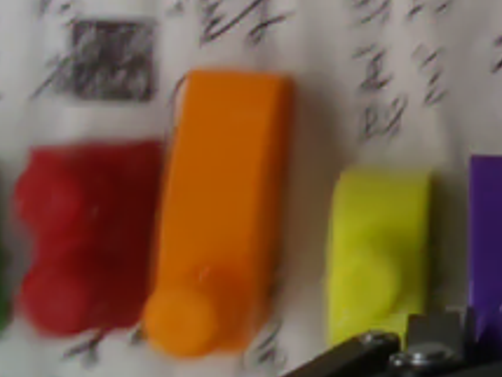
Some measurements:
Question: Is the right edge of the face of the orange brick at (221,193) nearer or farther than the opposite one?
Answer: nearer

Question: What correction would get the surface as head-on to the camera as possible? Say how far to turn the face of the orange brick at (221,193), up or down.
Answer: turn it 6° down

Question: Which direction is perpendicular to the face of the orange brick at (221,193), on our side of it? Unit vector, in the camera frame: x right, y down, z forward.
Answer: (-0.19, -0.11, -0.98)

